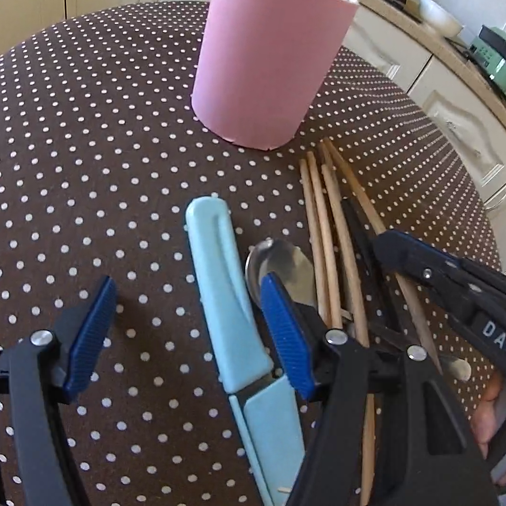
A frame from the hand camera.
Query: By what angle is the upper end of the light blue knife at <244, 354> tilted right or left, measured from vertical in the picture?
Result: Left by 18°
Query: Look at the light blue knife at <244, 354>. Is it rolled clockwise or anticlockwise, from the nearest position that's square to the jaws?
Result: Anticlockwise
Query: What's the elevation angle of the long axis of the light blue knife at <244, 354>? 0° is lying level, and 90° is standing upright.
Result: 4°
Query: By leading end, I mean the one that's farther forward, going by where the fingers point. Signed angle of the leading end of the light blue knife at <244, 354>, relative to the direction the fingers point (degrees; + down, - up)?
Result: -49
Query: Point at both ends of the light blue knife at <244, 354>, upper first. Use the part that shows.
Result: <192, 199> and <293, 502>
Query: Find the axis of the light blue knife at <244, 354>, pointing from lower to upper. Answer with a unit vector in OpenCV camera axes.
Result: (-0.36, -0.91, 0.20)
